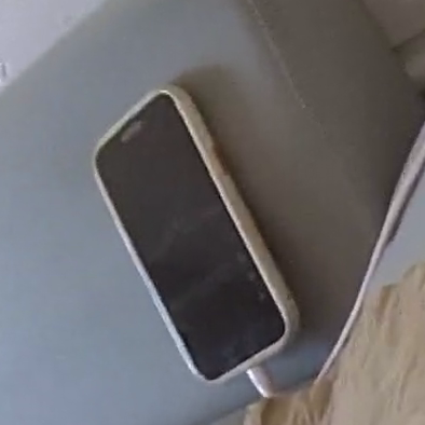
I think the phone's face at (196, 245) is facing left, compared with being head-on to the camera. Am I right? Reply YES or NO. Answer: YES
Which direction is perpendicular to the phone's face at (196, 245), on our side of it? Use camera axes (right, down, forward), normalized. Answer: (-0.57, 0.16, -0.80)
